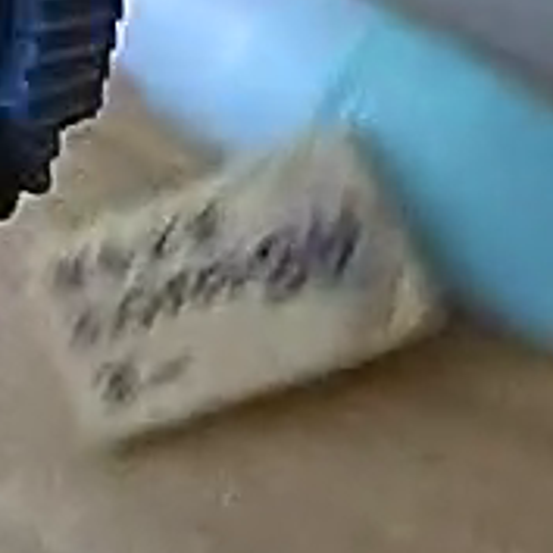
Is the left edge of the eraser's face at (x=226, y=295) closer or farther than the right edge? Farther
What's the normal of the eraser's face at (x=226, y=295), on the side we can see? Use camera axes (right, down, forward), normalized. [-0.26, 0.00, -0.97]
